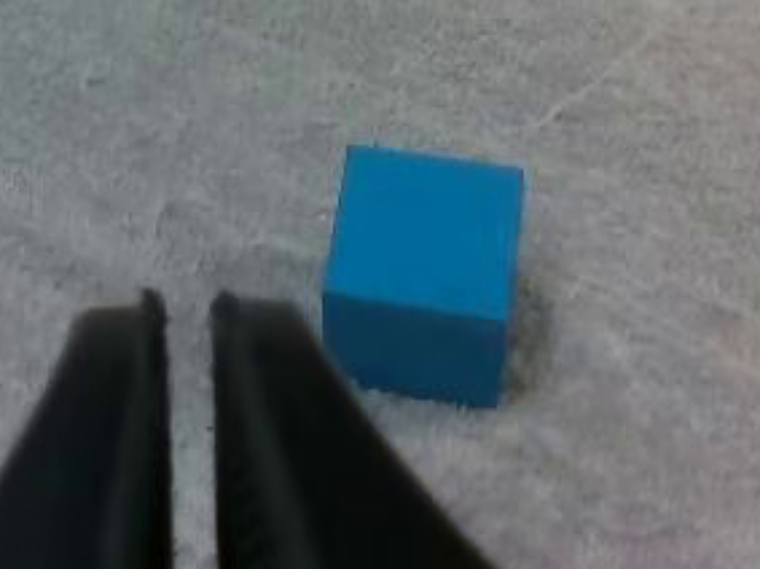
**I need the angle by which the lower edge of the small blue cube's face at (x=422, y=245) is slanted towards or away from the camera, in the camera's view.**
towards the camera by 33 degrees

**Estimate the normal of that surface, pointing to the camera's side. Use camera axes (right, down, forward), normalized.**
(-0.02, -0.53, -0.85)

